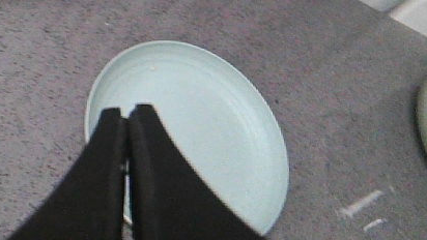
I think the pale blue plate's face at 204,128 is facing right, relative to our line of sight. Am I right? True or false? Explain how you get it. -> Normal (right, down, forward): (0.48, -0.37, -0.79)
Result: true
